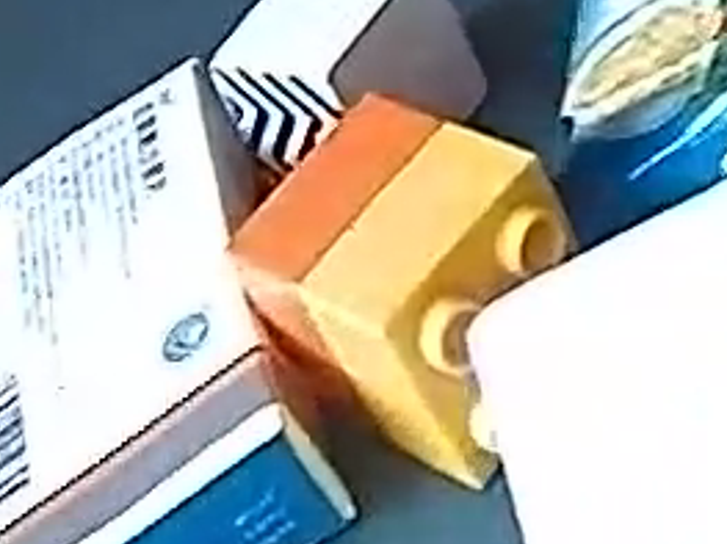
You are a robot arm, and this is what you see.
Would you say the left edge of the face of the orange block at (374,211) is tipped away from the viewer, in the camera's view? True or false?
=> true
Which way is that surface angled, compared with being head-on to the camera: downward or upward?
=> up
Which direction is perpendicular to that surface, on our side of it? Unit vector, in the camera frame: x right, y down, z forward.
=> [-0.45, -0.66, -0.60]
